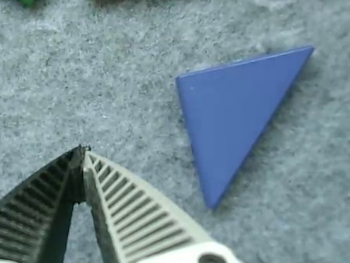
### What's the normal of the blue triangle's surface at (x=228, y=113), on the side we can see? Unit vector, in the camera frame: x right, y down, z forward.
[0.05, 0.02, -1.00]

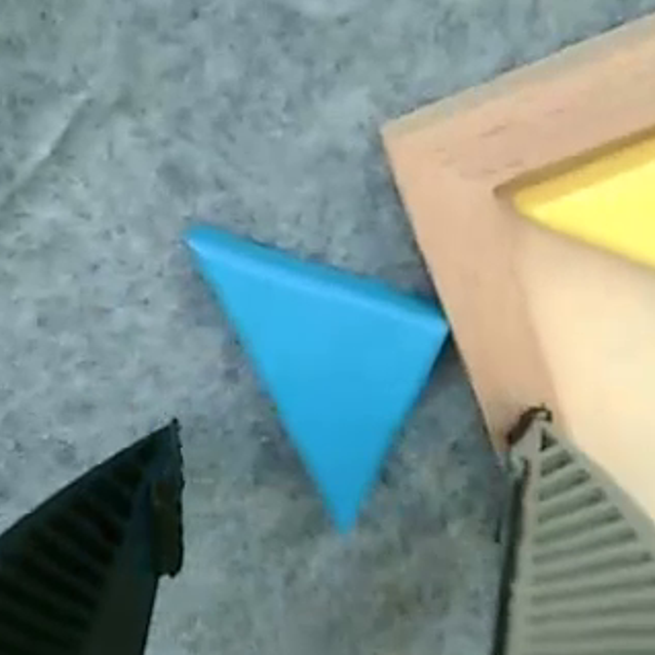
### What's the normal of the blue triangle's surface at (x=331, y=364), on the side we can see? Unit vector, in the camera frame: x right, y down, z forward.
[0.02, 0.41, -0.91]

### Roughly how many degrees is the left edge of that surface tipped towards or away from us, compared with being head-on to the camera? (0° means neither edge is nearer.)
2° towards

